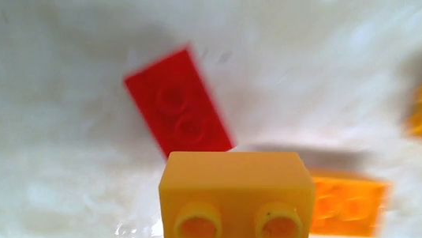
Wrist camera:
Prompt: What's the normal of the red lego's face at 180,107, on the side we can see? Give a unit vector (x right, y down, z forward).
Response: x=0.02, y=0.09, z=-1.00

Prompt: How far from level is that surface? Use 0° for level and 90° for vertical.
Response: 1°

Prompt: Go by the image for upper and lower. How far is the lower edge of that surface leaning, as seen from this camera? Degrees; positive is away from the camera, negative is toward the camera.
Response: 3

